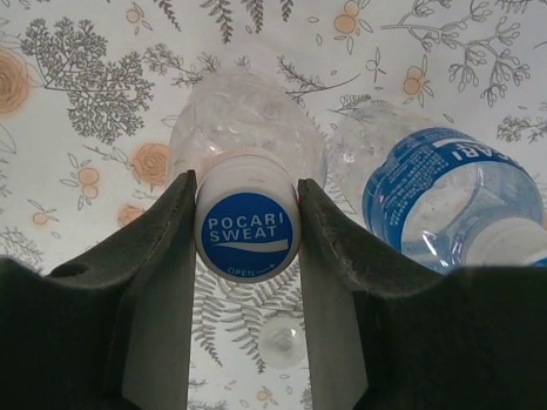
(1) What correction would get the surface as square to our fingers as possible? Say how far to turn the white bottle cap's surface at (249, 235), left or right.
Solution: Turn it left by 5 deg.
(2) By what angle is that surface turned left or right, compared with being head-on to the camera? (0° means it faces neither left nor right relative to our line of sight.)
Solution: Right by 3 deg.
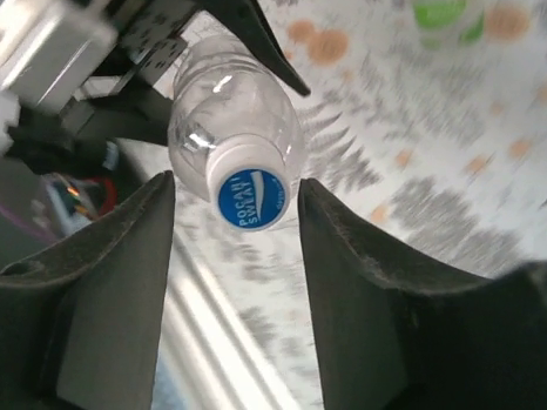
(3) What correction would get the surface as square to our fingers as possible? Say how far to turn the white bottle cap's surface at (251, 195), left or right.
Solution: Turn it left by 7 deg.
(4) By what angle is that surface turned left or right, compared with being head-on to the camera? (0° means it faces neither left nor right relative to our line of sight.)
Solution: Right by 7 deg.
